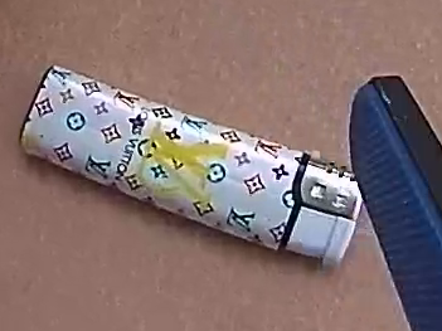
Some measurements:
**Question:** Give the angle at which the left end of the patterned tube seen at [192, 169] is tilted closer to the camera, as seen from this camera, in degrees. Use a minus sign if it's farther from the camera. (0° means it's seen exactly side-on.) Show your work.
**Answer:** Ends: left [31, 104]; right [356, 226]
Axis, right to left (right, down, forward): (-0.93, -0.35, 0.12)
Result: -9

